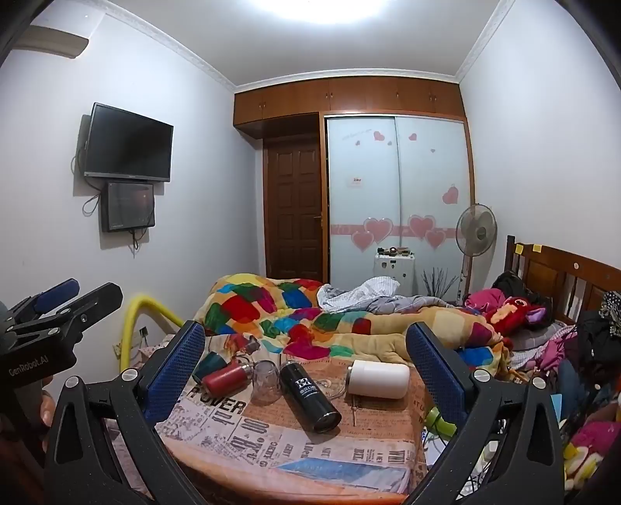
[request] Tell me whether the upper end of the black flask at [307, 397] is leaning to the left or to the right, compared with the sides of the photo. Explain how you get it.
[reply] Ends: upper [283, 364]; lower [333, 428]
Result: To the left
